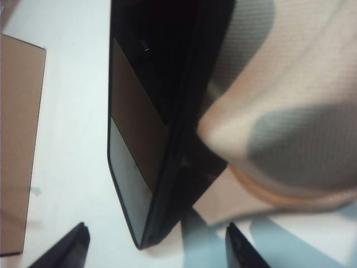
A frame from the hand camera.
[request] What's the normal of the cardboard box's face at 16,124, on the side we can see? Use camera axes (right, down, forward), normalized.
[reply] x=0.72, y=-0.22, z=-0.66
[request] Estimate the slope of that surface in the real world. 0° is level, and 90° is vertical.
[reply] 89 degrees
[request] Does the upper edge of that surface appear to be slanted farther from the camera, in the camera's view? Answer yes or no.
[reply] yes
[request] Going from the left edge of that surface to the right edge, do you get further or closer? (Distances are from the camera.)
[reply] further
